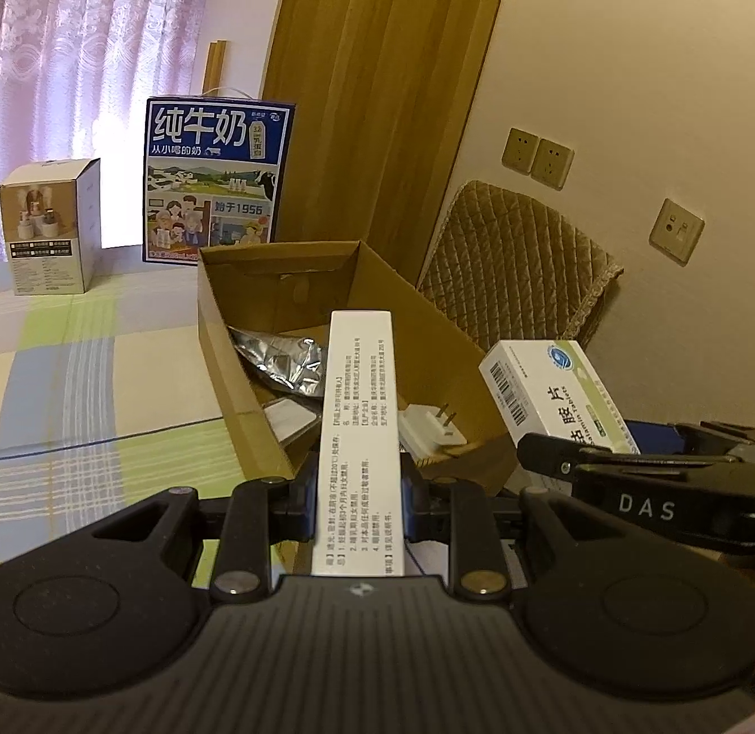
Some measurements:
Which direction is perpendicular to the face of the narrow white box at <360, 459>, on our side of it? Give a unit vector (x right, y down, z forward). x=0.05, y=-0.70, z=-0.72
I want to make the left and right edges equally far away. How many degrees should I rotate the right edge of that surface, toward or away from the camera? turn it toward the camera by 1 deg
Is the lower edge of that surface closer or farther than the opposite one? closer
